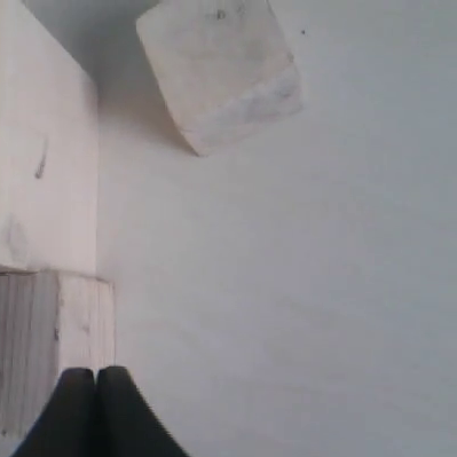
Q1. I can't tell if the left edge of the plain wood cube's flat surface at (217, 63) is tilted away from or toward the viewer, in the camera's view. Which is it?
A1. Away

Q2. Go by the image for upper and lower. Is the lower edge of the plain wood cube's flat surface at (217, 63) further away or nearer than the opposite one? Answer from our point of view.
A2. Nearer

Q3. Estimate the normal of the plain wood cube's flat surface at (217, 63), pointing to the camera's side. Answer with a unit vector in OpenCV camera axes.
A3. (-0.14, -0.13, -0.98)

